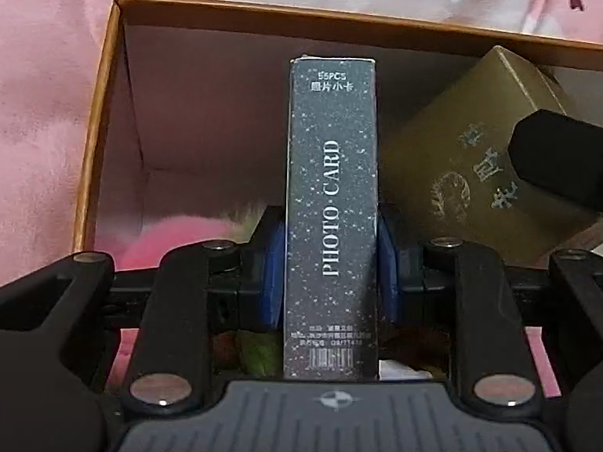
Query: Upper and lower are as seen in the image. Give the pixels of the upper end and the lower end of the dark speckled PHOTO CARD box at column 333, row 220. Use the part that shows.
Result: column 335, row 57 and column 331, row 381
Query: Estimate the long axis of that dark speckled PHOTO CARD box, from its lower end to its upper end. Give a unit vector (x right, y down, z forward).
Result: x=0.03, y=-0.97, z=0.25
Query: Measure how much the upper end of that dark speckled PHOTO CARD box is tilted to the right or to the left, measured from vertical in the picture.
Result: 1° right
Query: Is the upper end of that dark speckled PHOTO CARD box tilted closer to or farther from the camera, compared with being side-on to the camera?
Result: farther
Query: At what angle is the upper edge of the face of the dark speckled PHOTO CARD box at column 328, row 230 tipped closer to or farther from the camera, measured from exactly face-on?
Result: 14° farther
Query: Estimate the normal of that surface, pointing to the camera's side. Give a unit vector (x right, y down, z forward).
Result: x=-0.03, y=-0.25, z=-0.97
